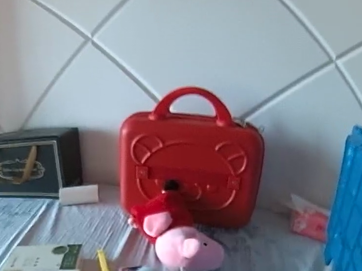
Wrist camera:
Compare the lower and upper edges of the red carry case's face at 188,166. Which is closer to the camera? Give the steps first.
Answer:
Normal (right, down, forward): x=-0.10, y=0.15, z=-0.98
Result: upper
